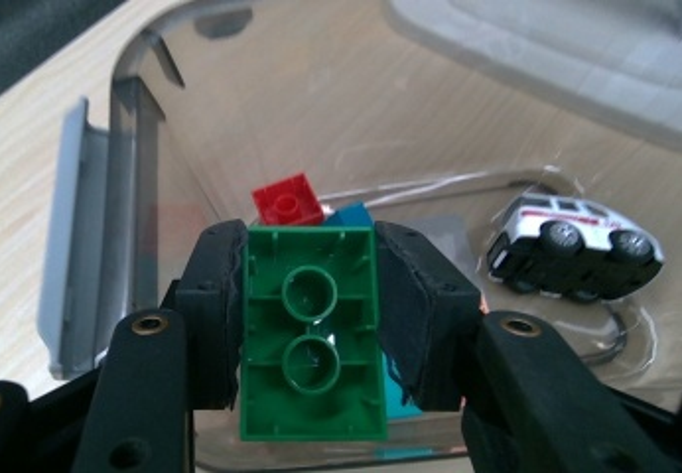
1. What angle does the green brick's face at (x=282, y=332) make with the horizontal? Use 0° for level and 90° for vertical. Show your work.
Normal (right, down, forward): x=0.21, y=-0.34, z=-0.92
Up: x=0.02, y=-0.42, z=-0.91
Result: 12 degrees.
